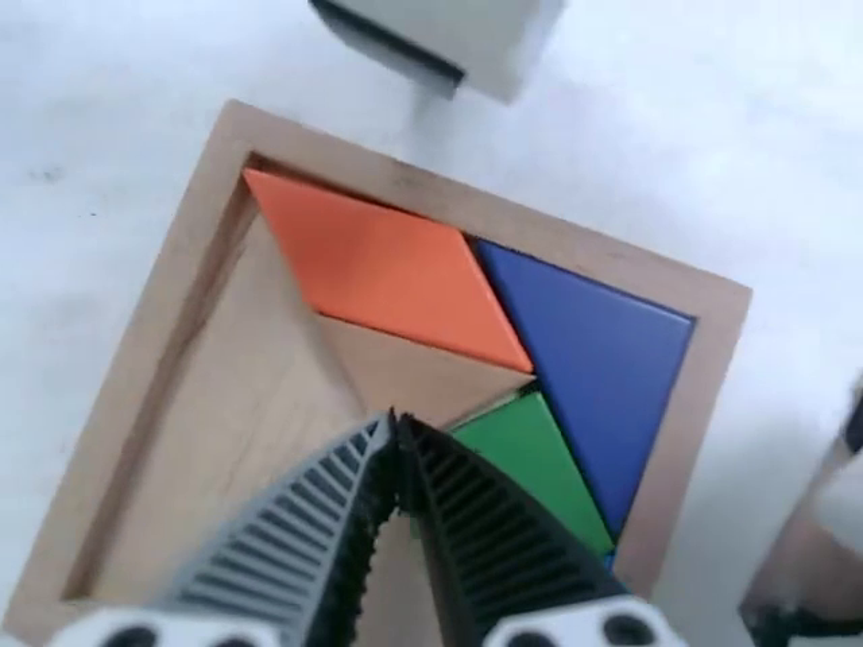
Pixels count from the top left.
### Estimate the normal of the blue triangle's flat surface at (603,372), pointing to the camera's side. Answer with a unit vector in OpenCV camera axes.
[-0.01, -0.09, -1.00]

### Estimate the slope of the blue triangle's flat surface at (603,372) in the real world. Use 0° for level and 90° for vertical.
2°

